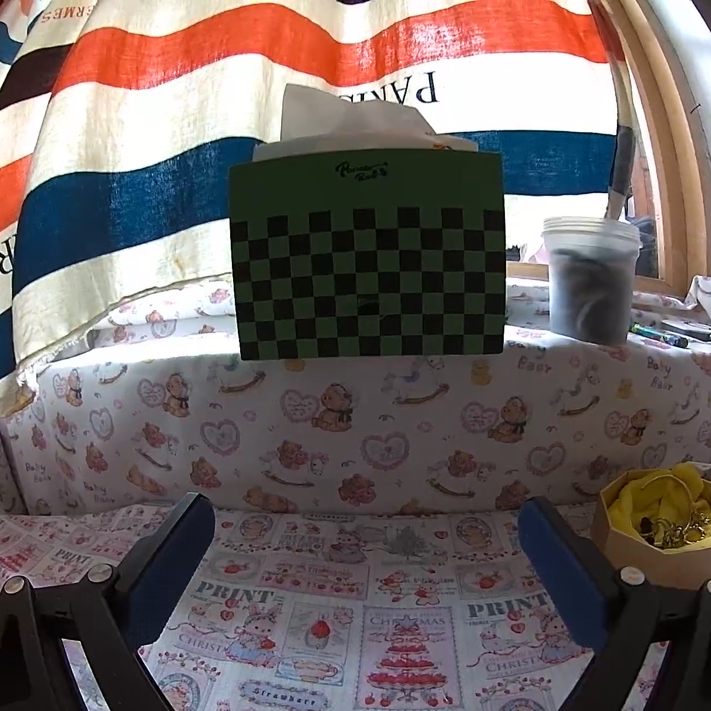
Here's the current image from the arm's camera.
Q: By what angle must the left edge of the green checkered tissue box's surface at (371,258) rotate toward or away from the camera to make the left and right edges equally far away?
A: turn it toward the camera by 1°
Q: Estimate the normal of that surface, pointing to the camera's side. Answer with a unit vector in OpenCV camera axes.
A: (-0.06, 0.26, -0.96)
